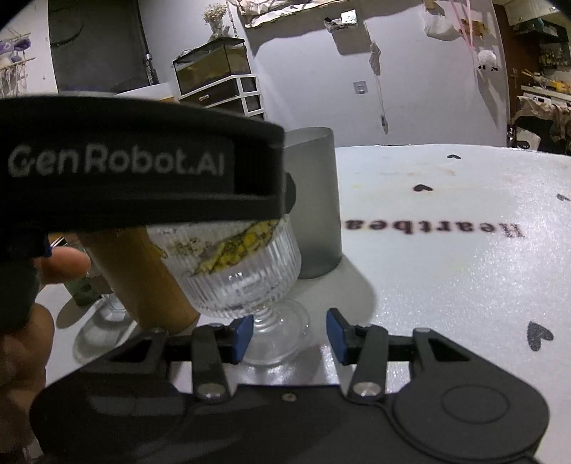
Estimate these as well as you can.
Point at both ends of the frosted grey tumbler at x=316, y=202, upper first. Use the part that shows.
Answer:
x=310, y=127 and x=321, y=277
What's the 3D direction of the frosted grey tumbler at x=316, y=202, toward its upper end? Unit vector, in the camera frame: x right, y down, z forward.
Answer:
(-0.12, -0.85, -0.52)
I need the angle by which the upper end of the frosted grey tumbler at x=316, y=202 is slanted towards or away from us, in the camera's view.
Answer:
28 deg towards us
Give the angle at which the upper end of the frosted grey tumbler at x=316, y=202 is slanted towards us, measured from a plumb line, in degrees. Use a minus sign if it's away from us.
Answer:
2
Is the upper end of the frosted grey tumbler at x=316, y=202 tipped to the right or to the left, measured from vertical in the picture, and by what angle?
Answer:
4 deg to the left
